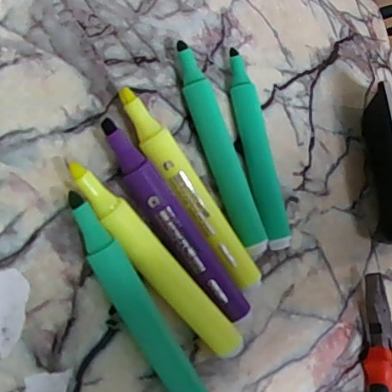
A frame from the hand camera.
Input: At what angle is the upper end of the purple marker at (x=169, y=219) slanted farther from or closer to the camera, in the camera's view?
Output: closer by 18 deg
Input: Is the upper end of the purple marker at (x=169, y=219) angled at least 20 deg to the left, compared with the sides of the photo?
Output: yes
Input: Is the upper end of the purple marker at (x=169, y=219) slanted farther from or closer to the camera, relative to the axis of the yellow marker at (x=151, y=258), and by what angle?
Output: farther by 5 deg
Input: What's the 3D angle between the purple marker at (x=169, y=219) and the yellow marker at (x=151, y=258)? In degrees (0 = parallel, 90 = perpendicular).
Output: 7 deg
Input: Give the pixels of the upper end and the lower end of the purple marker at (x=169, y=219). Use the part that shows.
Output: (x=102, y=120) and (x=240, y=319)
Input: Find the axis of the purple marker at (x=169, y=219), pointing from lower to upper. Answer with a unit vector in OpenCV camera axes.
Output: (-0.53, -0.80, -0.28)
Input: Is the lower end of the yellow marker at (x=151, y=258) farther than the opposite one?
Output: yes
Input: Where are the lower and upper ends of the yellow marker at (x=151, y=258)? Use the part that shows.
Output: (x=237, y=353) and (x=70, y=163)
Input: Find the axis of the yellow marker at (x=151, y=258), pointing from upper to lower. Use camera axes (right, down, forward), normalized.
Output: (0.57, 0.73, 0.37)
